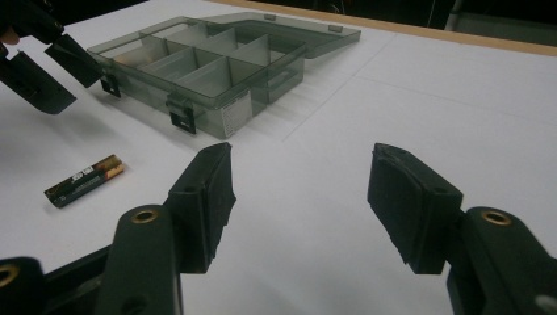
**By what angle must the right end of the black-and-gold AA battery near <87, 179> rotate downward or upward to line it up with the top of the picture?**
Turn it 29 degrees down

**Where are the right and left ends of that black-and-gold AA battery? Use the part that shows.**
<120, 161> and <50, 200>

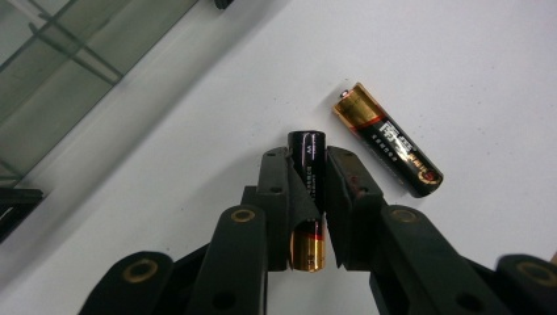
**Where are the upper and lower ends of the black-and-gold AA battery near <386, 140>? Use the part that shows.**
<341, 94> and <435, 190>

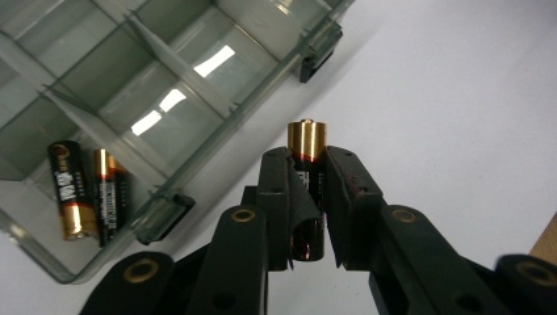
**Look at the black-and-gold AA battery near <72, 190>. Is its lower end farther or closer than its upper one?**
Closer

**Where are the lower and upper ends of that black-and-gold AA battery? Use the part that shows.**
<82, 239> and <62, 141>

